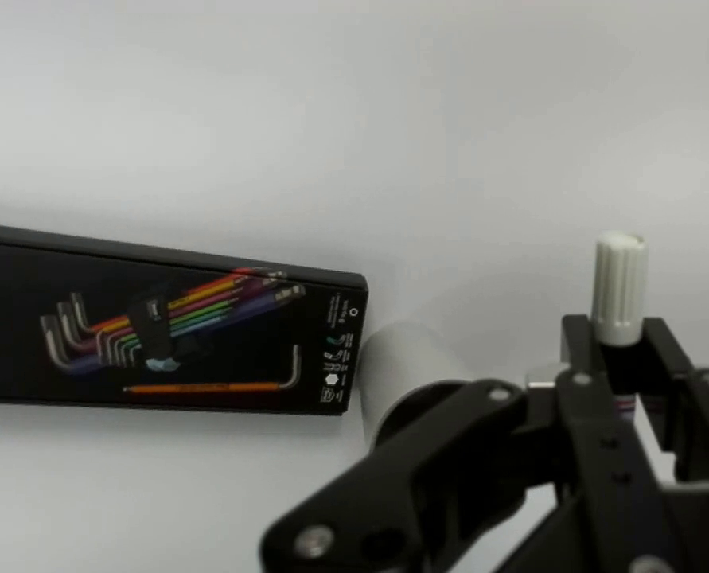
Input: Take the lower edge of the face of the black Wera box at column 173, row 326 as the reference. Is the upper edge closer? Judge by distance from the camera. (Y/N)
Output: Y
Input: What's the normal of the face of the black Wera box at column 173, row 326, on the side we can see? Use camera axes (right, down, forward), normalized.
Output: (0.11, 0.26, -0.96)
